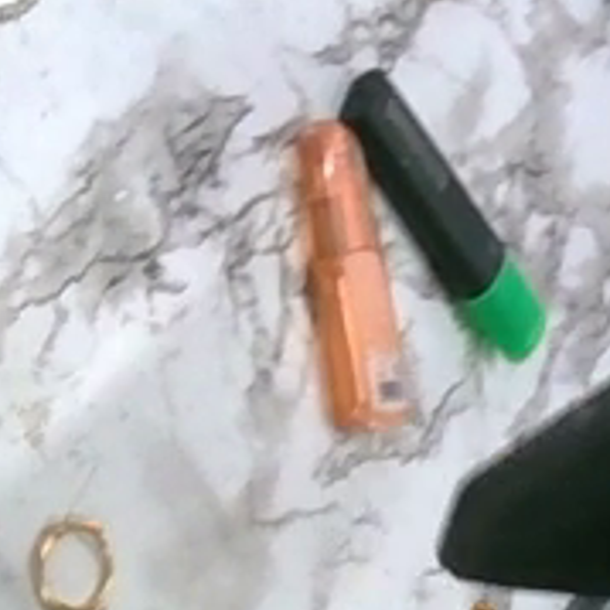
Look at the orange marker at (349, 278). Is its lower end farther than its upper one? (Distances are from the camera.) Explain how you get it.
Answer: Ends: lower (374, 430); upper (323, 120)
Axis, upper to lower (right, down, forward): x=0.15, y=0.98, z=-0.15
Result: nope
